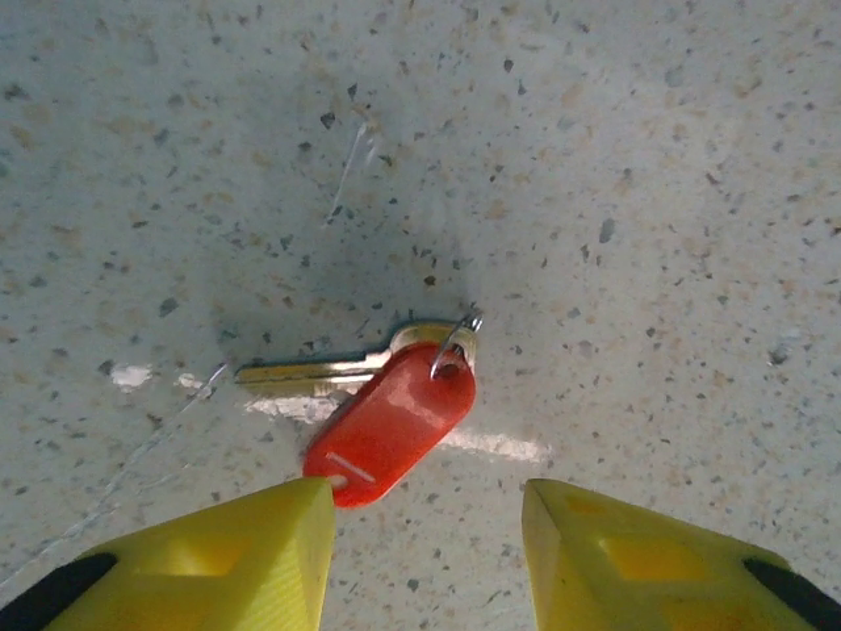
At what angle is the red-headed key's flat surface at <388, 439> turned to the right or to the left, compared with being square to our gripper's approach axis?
7 degrees right
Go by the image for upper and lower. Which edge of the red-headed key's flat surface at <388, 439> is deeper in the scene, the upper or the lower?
lower
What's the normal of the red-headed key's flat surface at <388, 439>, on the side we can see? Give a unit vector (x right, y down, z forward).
[0.10, 0.37, -0.92]
